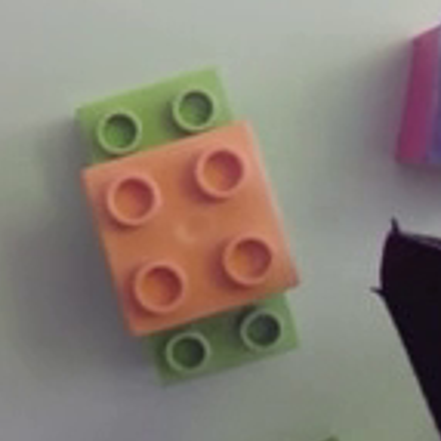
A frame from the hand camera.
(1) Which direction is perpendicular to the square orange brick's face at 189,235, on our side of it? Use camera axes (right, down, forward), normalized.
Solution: x=0.04, y=0.10, z=-0.99
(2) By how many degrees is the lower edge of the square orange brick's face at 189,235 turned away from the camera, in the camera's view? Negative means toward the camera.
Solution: 7
